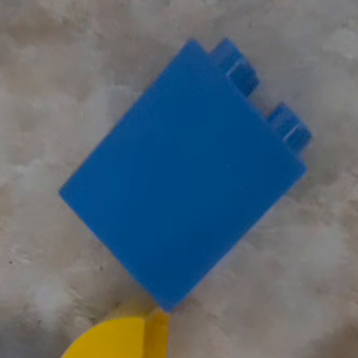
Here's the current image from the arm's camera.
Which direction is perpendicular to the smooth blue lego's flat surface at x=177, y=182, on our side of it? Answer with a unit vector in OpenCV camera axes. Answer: (-0.18, 0.03, -0.98)
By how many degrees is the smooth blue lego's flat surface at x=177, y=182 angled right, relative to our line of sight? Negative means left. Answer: -10
